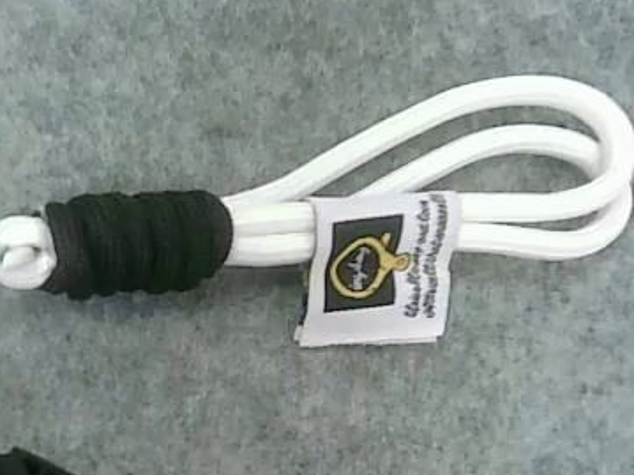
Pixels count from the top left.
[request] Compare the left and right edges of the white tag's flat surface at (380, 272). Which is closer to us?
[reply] Left.
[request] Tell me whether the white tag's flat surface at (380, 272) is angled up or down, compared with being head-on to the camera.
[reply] Down.
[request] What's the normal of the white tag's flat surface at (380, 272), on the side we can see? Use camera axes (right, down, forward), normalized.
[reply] x=0.37, y=0.17, z=-0.91
